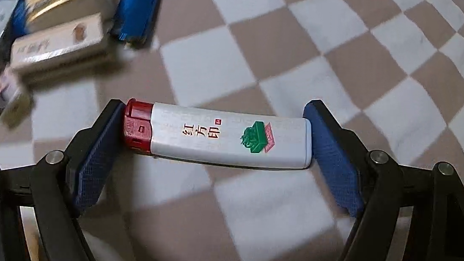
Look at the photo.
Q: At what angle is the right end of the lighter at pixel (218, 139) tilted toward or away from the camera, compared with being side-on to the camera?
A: 3 degrees toward the camera
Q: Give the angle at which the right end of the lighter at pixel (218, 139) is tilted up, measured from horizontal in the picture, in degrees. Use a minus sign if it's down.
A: -8
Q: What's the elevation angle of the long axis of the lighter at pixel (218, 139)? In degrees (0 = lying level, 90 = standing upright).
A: 0 degrees
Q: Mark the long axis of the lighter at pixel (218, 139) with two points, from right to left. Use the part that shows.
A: (314, 147) and (122, 121)
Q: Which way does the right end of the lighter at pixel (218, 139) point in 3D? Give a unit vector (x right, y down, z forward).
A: [0.99, 0.13, 0.01]
